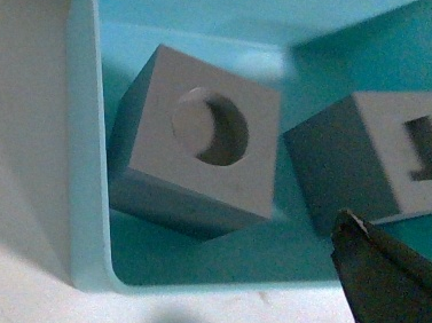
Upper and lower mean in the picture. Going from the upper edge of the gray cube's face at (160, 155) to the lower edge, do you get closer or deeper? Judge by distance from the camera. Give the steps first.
Normal (right, down, forward): x=0.50, y=-0.33, z=-0.80
Result: closer
